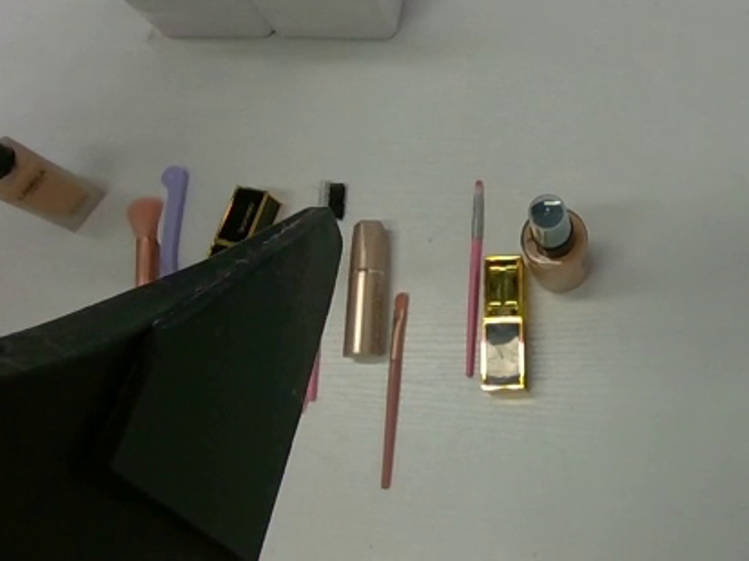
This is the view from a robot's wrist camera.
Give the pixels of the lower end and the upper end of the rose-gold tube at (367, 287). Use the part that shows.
(362, 356) and (372, 220)

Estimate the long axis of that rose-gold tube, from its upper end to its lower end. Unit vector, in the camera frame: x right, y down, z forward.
x=-0.04, y=0.98, z=-0.20

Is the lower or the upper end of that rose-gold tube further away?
The upper end

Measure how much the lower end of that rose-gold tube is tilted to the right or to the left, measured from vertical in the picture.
To the left by 4°

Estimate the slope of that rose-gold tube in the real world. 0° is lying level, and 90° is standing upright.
2°

